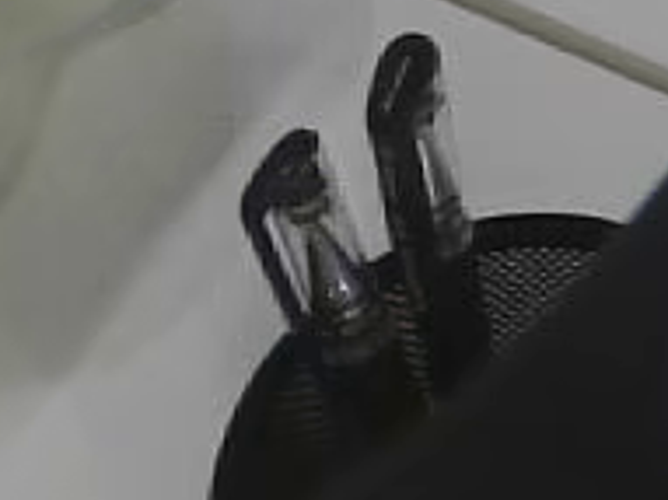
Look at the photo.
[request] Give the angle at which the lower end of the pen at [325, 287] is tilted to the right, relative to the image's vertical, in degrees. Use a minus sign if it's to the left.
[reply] 24
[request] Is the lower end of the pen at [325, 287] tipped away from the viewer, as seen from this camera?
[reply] yes
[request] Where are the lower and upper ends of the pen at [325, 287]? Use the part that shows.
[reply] [389, 433] and [262, 143]
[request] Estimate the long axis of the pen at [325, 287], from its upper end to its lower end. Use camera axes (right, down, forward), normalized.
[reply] (0.32, 0.70, 0.64)
